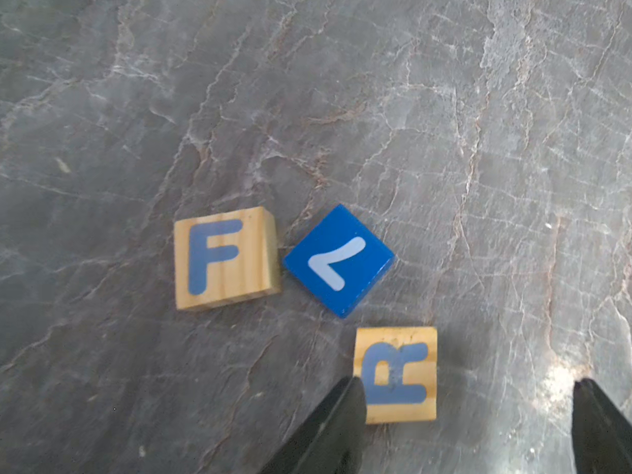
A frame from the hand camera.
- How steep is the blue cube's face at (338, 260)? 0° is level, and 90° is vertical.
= 1°
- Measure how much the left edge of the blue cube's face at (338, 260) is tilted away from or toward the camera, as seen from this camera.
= away by 9°
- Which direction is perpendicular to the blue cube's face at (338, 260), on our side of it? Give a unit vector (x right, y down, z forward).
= (-0.21, -0.23, -0.95)
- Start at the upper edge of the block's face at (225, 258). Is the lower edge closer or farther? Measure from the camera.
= closer
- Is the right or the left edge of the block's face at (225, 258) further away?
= left
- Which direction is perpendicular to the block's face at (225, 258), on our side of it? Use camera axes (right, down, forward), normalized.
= (-0.20, -0.22, -0.95)
